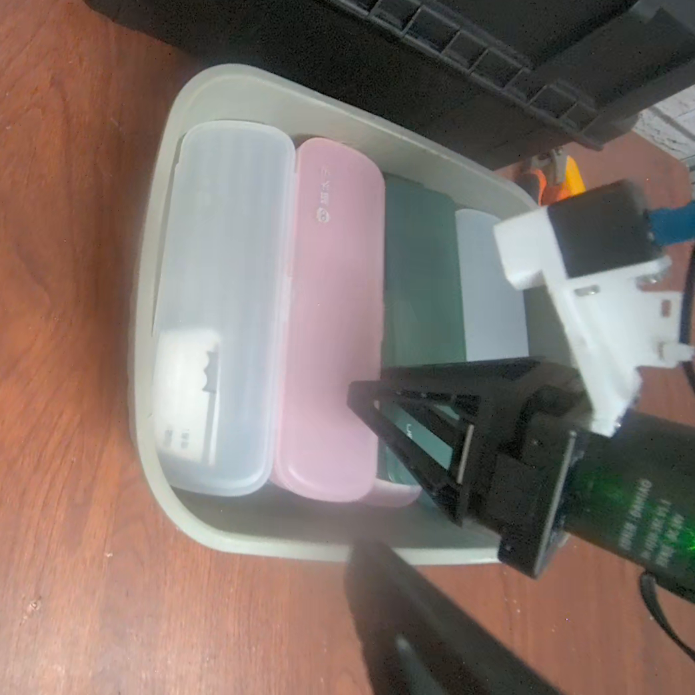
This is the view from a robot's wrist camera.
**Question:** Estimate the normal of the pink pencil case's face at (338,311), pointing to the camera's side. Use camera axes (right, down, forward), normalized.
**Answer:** (0.63, -0.12, -0.76)

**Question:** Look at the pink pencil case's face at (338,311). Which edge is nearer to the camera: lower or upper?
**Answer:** Lower

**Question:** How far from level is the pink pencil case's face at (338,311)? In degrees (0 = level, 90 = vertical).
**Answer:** 6°

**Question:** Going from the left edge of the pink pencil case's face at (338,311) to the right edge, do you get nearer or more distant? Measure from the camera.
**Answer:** More distant

